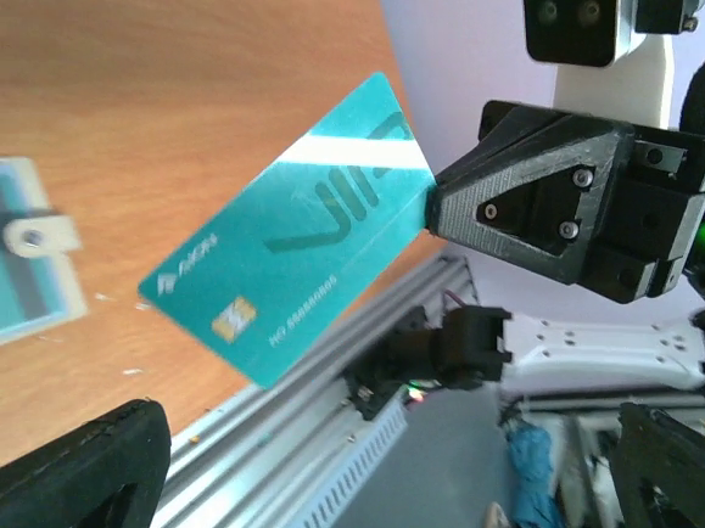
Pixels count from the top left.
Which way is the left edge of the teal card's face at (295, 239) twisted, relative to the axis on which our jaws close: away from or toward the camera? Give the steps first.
Normal (right, down, forward): [0.57, 0.33, -0.75]
Line between the fingertips: [1.00, 0.01, -0.08]
Result: Toward the camera
